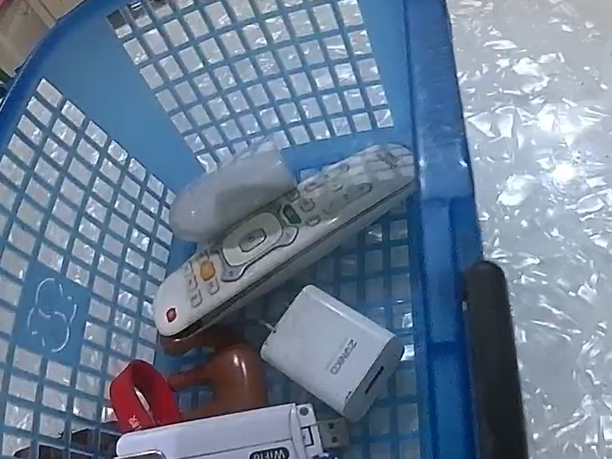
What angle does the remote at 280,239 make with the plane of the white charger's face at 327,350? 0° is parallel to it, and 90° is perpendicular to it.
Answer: 6°
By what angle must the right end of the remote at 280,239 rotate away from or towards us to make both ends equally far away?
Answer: turn it 1° towards us
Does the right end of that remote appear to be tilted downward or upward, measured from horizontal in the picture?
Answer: upward
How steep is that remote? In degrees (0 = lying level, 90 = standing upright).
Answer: 5°
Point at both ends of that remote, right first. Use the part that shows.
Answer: 415,159 and 152,328
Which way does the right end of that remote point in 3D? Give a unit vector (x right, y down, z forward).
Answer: (0.85, -0.53, 0.06)
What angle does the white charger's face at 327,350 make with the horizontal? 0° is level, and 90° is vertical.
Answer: 3°
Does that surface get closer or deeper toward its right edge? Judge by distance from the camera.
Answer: closer
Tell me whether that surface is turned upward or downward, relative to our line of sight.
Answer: upward
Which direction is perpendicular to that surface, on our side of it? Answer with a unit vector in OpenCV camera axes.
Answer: (-0.35, -0.47, -0.81)
